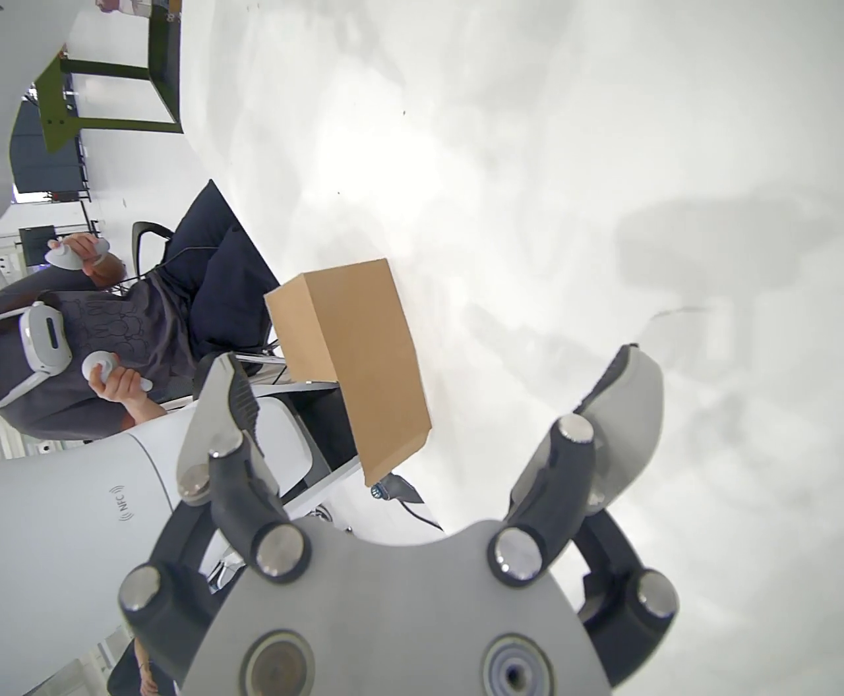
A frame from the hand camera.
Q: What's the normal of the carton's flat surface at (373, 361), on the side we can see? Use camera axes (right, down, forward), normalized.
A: x=0.72, y=-0.02, z=-0.69
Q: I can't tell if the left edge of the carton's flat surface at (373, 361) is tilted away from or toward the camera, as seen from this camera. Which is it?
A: toward
